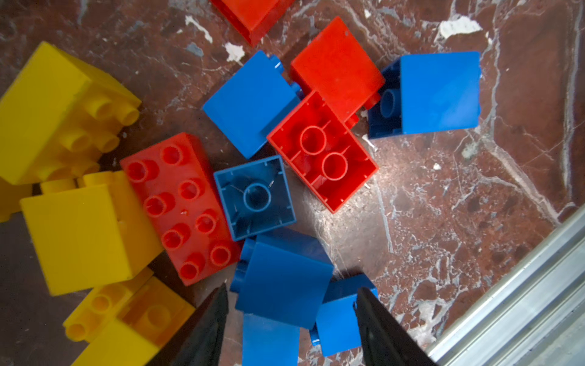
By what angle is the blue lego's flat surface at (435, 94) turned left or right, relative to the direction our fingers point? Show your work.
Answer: Normal (right, down, forward): (0.11, 0.14, -0.98)
Fingers: (-0.02, -0.45, 0.89)
Result: 5° right.
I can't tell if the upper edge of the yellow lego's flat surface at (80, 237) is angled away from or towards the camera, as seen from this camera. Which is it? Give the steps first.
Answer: Normal (right, down, forward): (0.12, 0.13, -0.98)
Result: Towards.
